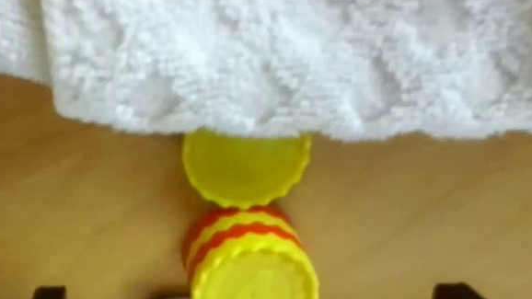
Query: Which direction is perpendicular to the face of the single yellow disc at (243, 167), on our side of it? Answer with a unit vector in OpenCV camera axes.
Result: (0.21, 0.41, -0.89)
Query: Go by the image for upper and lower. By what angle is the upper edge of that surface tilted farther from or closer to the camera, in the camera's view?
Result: Closer to the camera by 26 degrees
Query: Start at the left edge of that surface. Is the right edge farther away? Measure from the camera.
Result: Yes
